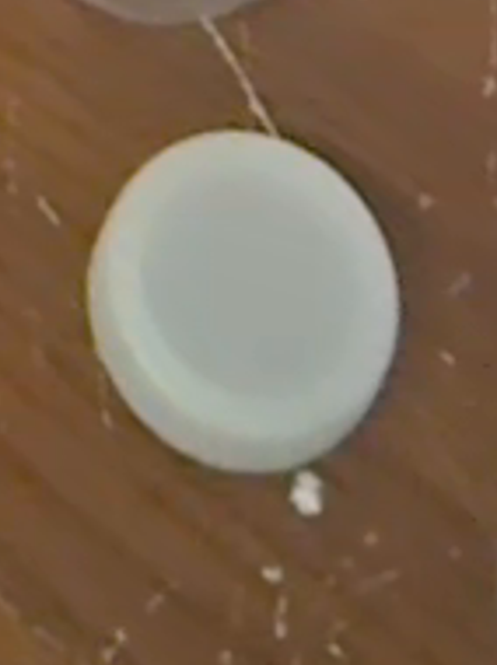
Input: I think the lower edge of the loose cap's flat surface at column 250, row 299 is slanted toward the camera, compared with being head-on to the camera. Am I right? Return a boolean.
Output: True
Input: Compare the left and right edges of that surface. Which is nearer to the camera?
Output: Left
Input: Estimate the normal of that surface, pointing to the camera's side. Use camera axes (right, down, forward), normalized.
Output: [0.25, -0.30, -0.92]
